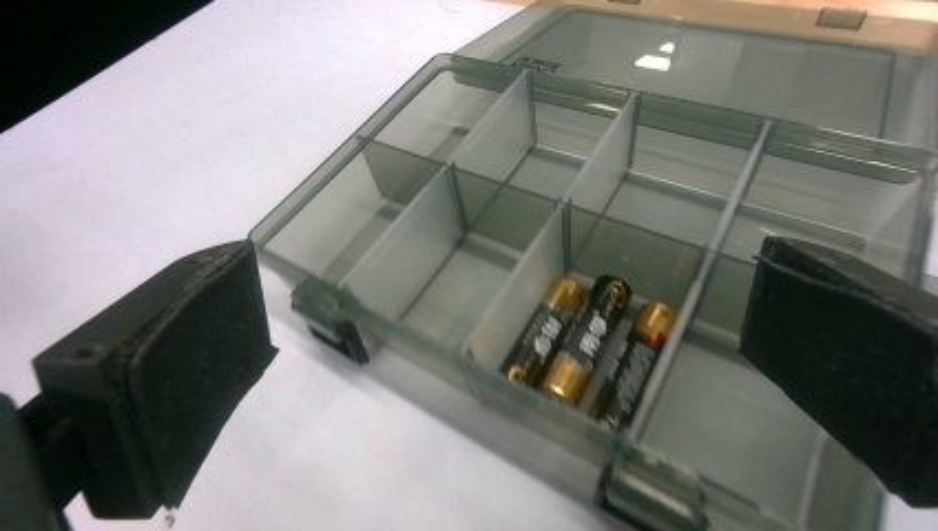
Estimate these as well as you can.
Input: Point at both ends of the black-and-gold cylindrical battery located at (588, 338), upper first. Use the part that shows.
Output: (617, 278) and (558, 399)
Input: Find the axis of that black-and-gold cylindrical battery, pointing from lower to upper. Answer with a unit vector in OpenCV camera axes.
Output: [0.50, -0.72, 0.48]
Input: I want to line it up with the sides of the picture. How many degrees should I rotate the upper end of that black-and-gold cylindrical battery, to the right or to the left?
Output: turn it left by 26 degrees
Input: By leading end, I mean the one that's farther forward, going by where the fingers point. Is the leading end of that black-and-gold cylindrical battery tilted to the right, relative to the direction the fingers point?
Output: yes
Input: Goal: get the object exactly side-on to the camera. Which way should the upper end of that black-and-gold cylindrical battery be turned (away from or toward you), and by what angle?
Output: turn it toward me by 29 degrees
